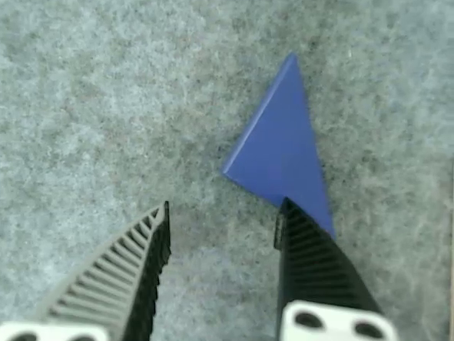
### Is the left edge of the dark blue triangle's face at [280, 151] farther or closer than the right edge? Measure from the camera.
closer

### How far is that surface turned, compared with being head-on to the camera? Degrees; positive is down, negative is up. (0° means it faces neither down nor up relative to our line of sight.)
6

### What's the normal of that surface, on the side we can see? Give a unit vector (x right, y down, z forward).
[0.11, 0.15, -0.98]

